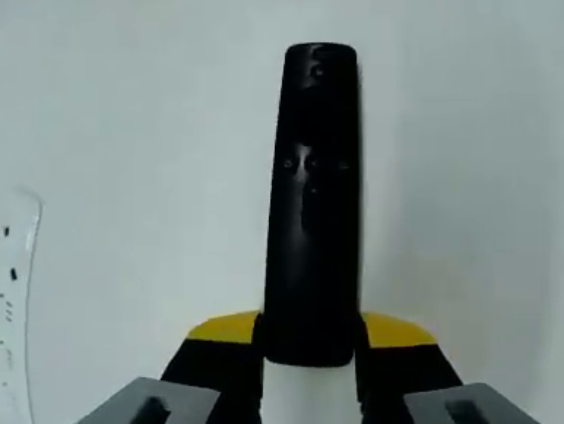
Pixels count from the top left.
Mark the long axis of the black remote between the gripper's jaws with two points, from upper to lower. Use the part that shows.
(323, 42) and (306, 366)
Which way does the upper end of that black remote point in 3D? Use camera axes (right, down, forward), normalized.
x=0.07, y=-0.99, z=0.12
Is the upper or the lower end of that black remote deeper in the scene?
Upper
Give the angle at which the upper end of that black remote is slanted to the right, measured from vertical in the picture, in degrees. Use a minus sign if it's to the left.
3
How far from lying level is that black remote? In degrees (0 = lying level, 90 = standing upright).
1°
